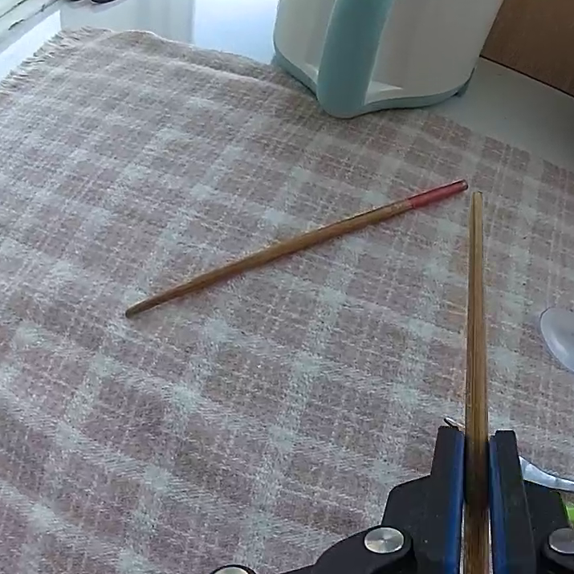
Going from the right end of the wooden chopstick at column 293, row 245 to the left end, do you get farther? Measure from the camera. no
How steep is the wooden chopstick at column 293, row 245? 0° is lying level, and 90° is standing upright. 1°
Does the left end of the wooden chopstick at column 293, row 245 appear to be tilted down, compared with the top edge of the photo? yes
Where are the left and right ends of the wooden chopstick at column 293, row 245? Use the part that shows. column 125, row 315 and column 467, row 186
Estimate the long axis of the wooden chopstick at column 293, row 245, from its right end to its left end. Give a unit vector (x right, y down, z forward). (-0.89, 0.36, -0.27)
